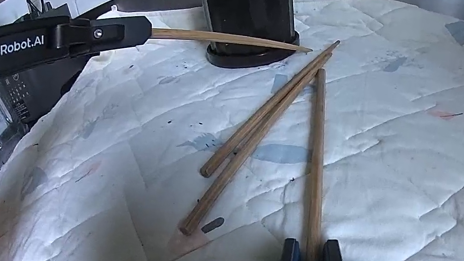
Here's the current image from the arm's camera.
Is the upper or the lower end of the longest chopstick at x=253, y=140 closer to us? the lower end
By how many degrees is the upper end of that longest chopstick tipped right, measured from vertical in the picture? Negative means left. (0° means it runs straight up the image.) 39
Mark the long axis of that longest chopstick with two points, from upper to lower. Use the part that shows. x=330, y=52 and x=183, y=233
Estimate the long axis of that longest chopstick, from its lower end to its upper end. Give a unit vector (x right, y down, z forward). [0.55, -0.60, 0.58]
